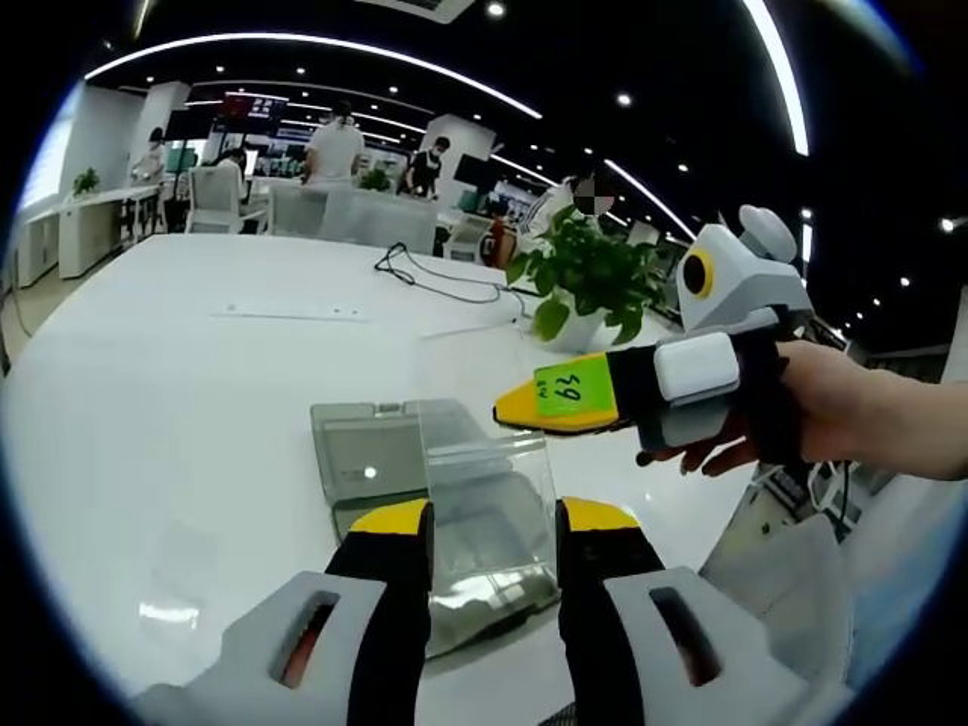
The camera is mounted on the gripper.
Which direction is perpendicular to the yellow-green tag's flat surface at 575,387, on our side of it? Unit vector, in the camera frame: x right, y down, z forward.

[-0.35, -0.20, -0.92]

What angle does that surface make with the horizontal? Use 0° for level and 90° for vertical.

62 degrees

